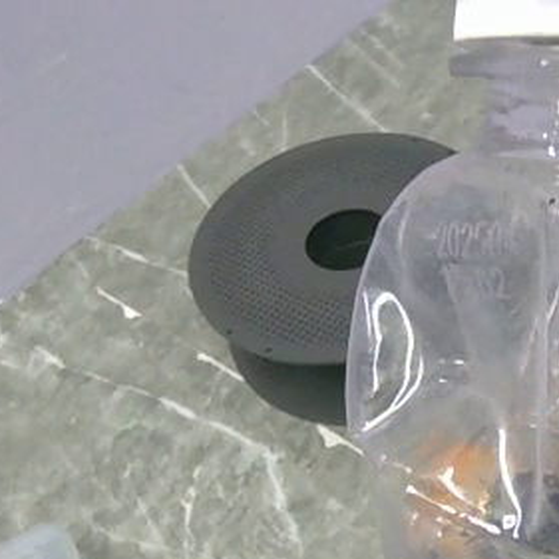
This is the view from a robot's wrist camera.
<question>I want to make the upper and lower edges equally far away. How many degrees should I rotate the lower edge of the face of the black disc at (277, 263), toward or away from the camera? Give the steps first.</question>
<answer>Normal (right, down, forward): (-0.29, -0.68, -0.67)
Result: turn it 46° away from the camera</answer>
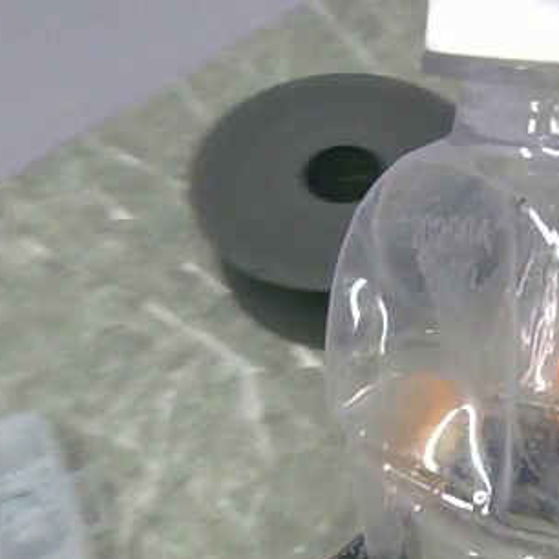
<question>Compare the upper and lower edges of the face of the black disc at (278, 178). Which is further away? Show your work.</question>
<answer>Normal (right, down, forward): (-0.19, -0.64, -0.75)
Result: upper</answer>
